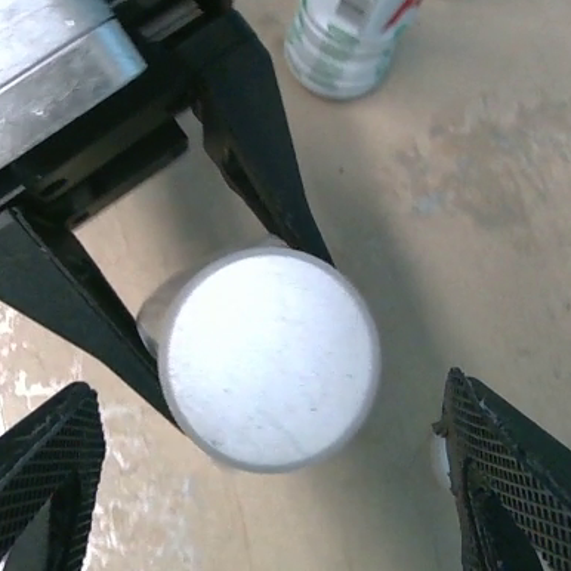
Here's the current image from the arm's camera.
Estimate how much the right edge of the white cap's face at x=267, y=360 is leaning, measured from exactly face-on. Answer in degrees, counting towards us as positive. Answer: -1
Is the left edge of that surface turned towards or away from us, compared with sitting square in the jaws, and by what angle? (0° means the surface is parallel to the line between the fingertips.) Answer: 2° towards us.
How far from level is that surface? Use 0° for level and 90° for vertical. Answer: 11°.
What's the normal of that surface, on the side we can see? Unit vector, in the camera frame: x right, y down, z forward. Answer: [0.06, -0.11, -0.99]
